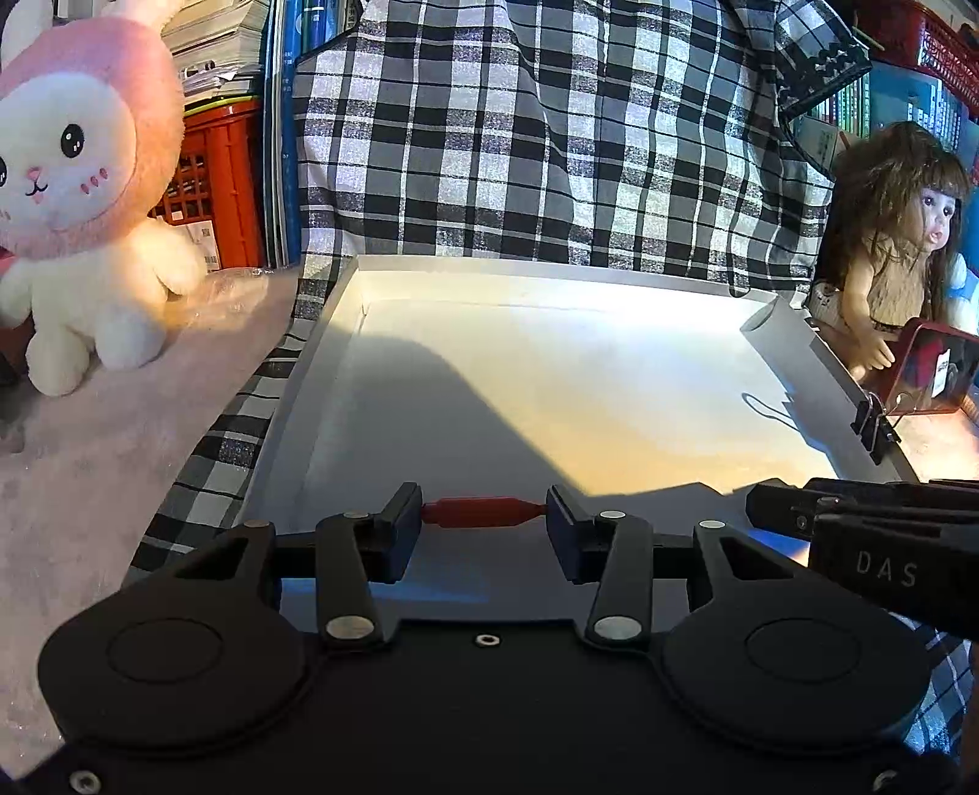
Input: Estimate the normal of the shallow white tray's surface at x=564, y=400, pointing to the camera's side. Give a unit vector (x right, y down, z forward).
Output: x=0.09, y=-0.71, z=-0.69
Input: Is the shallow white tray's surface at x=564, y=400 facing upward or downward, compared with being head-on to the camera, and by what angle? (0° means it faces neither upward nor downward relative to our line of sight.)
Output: 46 degrees up.
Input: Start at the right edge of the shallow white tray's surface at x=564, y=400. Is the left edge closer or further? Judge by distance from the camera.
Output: Closer.
